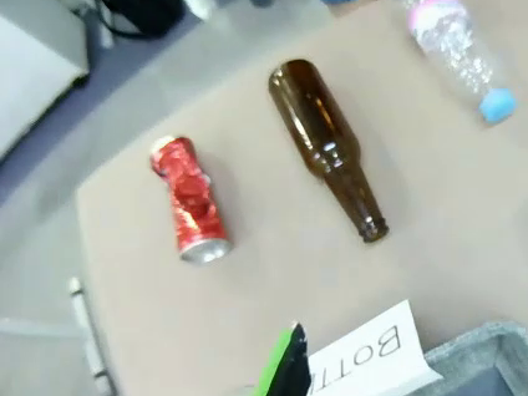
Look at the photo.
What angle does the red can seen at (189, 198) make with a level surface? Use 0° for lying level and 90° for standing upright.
2 degrees.
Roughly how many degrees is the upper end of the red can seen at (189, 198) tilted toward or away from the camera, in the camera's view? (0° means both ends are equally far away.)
Away from the camera by 27 degrees.
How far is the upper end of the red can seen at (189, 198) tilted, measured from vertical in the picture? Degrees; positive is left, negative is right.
18
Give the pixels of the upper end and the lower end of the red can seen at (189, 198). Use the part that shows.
(170, 135) and (211, 261)
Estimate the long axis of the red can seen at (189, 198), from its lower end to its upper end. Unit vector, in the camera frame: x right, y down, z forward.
x=-0.35, y=-0.85, z=0.39
